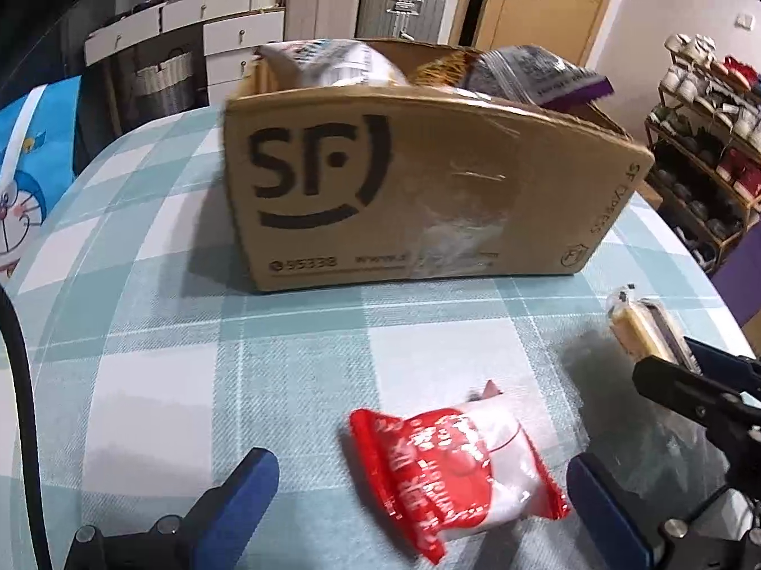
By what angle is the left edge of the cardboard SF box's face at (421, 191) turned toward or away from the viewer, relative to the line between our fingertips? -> toward by 13°
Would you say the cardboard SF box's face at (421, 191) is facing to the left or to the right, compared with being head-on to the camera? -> right
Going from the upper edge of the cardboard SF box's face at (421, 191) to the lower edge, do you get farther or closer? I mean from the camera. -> farther
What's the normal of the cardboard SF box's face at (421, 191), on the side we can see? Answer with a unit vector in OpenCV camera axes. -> [0.17, 0.75, -0.64]
